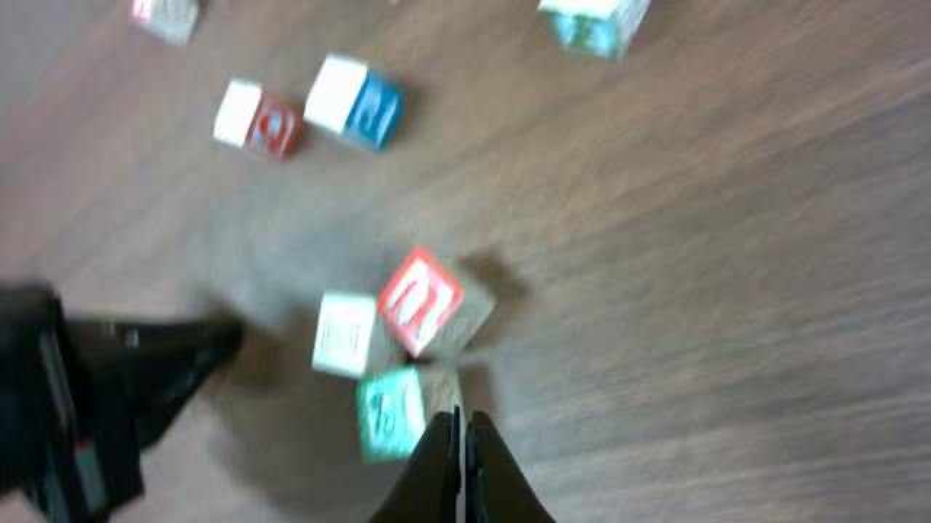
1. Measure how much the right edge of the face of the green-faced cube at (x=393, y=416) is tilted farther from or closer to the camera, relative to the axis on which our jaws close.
Closer to the camera by 29°.
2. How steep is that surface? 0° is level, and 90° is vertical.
1°.
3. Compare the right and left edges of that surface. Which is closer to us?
The right edge.
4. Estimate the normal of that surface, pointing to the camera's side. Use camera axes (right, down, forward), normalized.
(-0.48, -0.17, -0.86)
